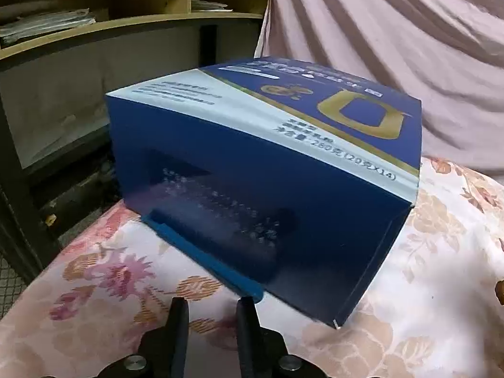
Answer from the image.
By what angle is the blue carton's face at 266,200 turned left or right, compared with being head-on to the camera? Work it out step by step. Normal (right, down, forward): (-0.52, 0.41, -0.75)
Result: Left by 32 deg.
